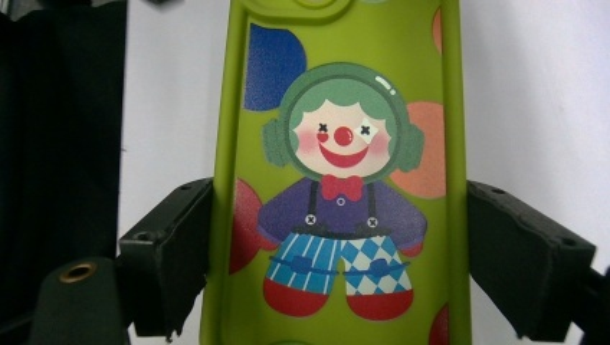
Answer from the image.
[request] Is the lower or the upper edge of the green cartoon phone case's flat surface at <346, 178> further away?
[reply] the upper edge
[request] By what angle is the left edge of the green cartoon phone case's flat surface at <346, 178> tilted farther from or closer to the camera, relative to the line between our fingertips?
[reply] farther from the camera by 1 degree
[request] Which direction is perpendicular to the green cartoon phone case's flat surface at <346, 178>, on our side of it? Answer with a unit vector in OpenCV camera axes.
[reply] (-0.02, -0.17, -0.99)
